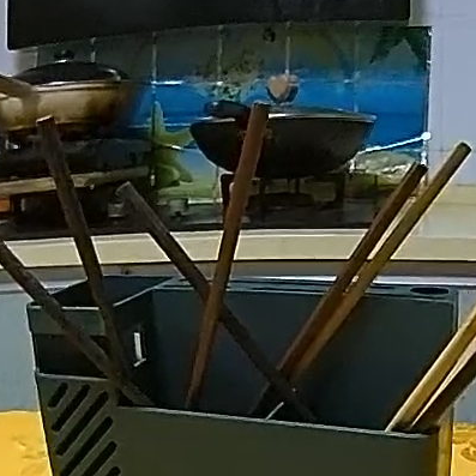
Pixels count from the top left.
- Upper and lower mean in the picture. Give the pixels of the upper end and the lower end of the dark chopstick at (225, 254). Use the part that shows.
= (263, 102) and (191, 408)
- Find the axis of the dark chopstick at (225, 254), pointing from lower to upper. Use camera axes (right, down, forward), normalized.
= [0.22, -0.92, -0.32]
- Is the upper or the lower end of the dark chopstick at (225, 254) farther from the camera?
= The lower end
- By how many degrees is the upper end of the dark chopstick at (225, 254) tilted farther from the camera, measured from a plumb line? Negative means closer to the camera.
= -13
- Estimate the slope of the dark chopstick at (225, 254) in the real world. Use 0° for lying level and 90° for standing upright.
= 71 deg
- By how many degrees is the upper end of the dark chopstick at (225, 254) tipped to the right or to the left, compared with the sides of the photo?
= To the right by 13 deg
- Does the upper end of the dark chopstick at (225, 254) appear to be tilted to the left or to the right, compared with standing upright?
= To the right
